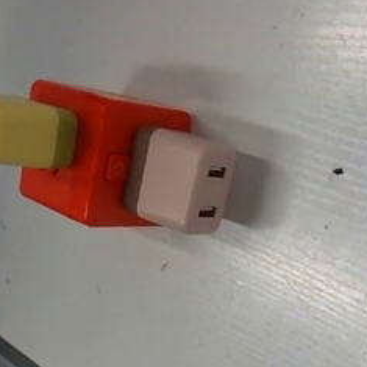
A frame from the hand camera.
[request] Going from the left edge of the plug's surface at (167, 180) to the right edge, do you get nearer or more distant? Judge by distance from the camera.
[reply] nearer
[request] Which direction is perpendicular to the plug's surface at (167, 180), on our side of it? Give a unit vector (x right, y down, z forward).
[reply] (-0.61, -0.04, -0.79)
